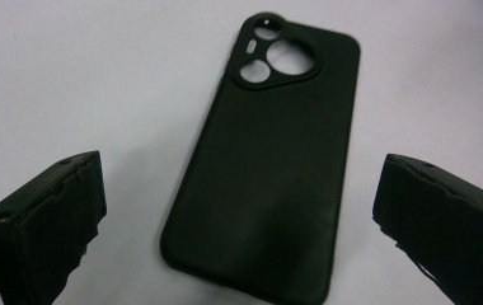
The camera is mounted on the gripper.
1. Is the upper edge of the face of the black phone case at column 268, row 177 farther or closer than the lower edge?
Farther
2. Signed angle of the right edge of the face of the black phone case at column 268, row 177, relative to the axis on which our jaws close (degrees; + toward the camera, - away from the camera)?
0
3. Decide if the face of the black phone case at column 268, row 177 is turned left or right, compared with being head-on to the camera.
Right
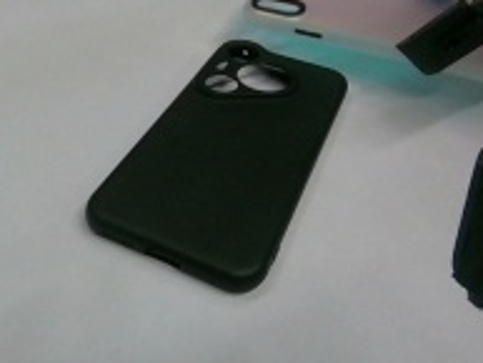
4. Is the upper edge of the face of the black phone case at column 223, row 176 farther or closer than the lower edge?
Farther
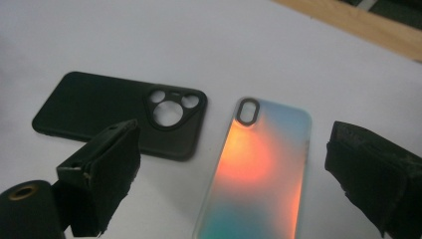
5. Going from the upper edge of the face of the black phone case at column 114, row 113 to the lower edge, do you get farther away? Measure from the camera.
Nope
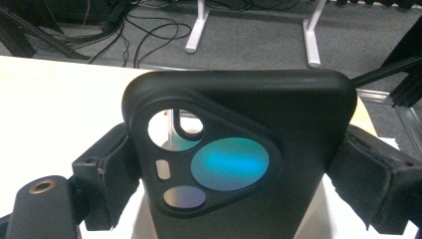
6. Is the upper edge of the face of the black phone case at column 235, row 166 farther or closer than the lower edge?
Closer
